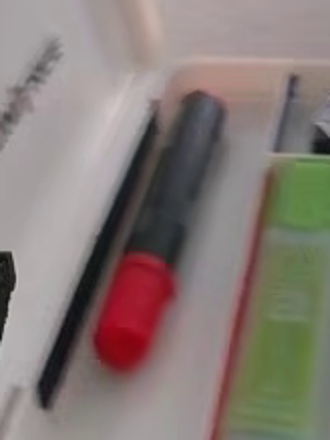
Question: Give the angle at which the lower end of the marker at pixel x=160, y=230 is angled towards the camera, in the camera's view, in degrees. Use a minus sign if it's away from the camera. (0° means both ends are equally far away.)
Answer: 47

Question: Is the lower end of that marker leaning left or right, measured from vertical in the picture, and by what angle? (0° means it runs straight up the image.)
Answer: 20 deg left

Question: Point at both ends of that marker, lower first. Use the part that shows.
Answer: x=111, y=368 and x=209, y=94

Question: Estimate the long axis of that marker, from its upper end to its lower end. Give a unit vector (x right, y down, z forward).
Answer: (-0.23, 0.65, -0.72)

